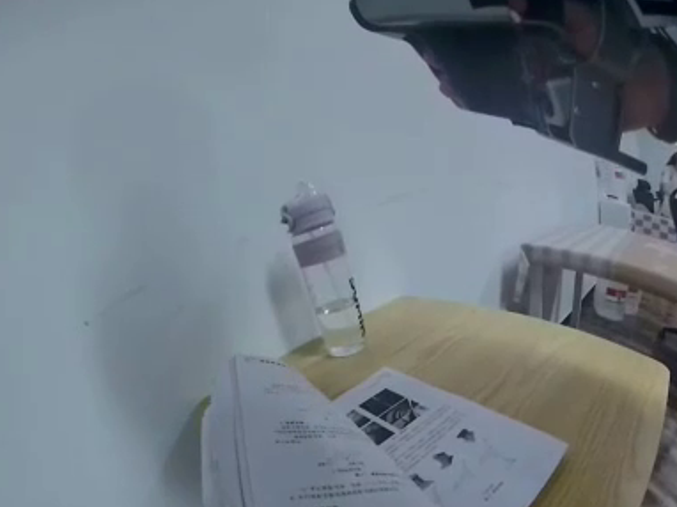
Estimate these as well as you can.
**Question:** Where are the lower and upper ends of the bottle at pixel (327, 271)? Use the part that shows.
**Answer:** (346, 355) and (301, 183)

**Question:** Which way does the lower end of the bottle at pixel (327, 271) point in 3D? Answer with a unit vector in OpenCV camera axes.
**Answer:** (0.24, 0.97, 0.07)

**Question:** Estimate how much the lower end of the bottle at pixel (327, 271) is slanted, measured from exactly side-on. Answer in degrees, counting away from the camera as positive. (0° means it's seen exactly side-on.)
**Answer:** 7

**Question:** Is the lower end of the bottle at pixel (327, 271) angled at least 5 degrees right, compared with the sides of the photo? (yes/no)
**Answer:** yes

